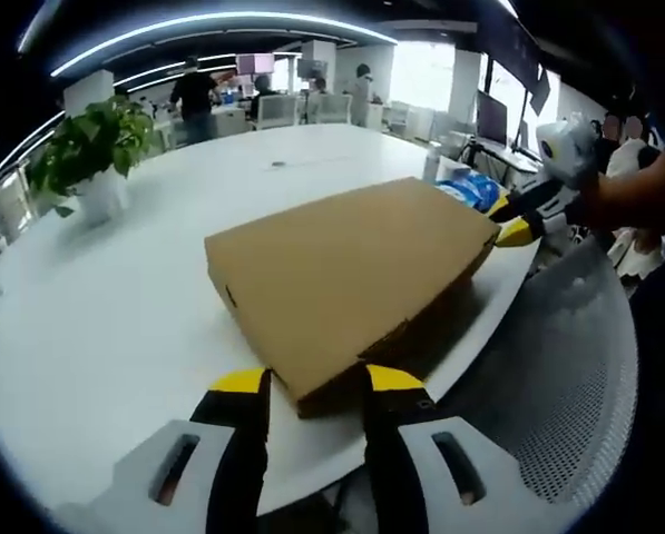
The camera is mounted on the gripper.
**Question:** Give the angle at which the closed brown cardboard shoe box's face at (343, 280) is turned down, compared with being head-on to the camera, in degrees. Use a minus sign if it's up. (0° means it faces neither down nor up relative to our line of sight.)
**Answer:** -43

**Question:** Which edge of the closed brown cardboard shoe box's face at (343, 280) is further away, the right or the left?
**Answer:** the right edge

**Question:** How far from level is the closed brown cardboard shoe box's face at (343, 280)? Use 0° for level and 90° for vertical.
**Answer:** 1°

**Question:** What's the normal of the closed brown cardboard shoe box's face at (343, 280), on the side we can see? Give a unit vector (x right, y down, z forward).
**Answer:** [0.08, -0.72, -0.69]

